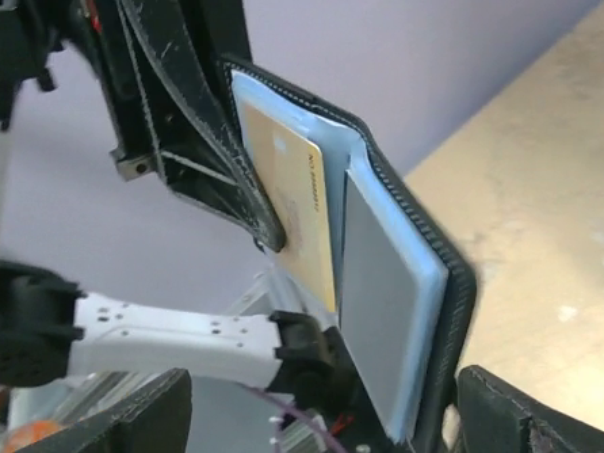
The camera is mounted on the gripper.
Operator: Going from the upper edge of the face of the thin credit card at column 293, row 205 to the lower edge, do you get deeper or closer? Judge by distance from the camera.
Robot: deeper
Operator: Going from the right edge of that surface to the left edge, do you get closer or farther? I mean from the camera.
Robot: farther
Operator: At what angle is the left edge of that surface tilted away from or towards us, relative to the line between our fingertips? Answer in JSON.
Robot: {"direction": "away", "degrees": 55}
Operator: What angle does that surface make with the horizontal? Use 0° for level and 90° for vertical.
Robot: 59°
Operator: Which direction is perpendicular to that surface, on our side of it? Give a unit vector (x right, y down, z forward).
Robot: x=-0.84, y=0.40, z=-0.38
